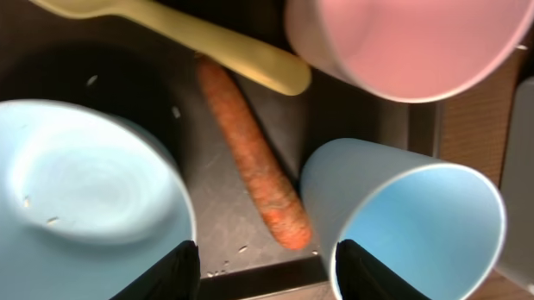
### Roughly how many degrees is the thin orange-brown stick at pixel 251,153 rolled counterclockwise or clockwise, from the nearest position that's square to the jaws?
27 degrees CCW

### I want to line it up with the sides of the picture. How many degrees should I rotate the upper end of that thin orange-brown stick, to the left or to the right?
turn it 27 degrees right

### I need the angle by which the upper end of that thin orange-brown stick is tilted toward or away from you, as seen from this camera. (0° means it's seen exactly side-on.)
13 degrees toward

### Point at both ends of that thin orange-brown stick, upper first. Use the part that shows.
202,56 and 300,249

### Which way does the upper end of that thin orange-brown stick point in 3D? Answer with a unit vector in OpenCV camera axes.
[-0.43, -0.88, -0.20]

